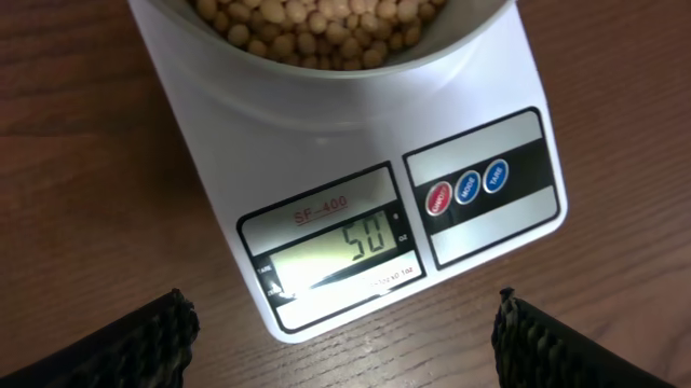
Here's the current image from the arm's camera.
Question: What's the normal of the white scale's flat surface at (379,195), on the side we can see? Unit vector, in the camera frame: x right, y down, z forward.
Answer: [0.19, 0.13, -0.97]

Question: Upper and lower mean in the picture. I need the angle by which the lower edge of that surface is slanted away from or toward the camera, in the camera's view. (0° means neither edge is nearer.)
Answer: Away by 8°.

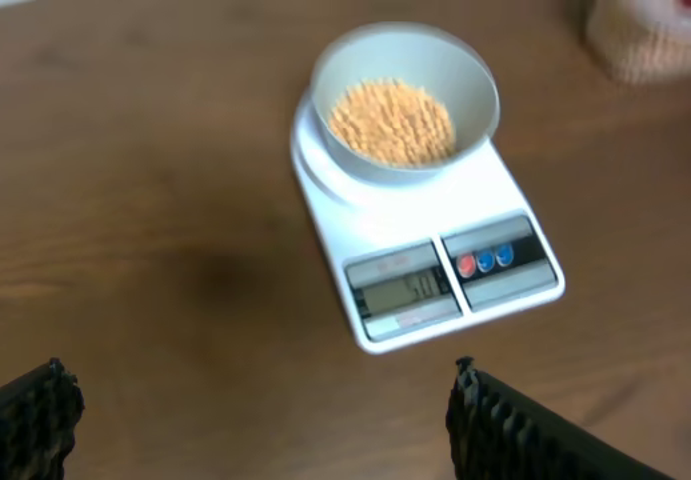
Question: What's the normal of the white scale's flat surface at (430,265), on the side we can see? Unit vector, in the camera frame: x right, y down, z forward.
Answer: [0.16, -0.32, -0.93]

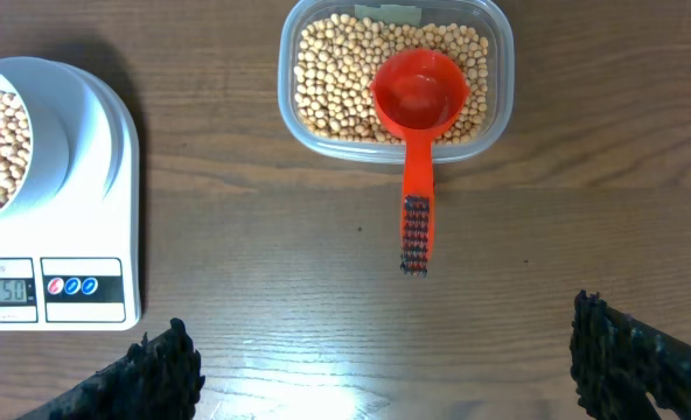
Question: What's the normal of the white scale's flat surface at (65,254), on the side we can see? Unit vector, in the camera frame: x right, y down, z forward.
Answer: [-0.07, 0.11, -0.99]

